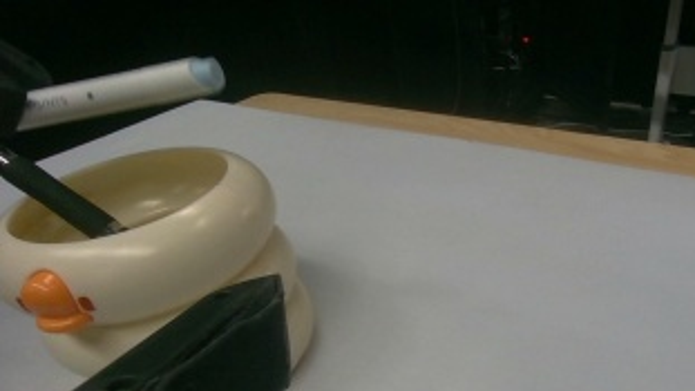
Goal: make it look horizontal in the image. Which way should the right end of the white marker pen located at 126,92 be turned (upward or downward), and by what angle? turn it 11° downward
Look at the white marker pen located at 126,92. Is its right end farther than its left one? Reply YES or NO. NO
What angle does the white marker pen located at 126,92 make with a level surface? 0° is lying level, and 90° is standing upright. 6°
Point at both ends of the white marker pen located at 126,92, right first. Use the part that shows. 222,71 and 10,114
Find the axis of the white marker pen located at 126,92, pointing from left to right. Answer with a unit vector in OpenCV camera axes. x=0.93, y=-0.18, z=-0.33
